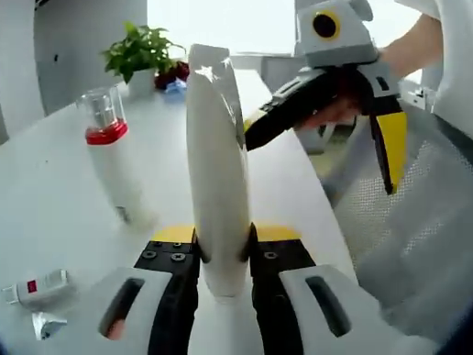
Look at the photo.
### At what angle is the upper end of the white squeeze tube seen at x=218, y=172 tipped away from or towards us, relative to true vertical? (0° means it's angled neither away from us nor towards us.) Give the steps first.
Ends: upper x=208, y=43; lower x=228, y=299
Axis, lower to upper (right, down, forward): x=-0.04, y=-0.93, z=-0.37
Up: x=0.02, y=-0.79, z=-0.61
Result: 16 degrees away

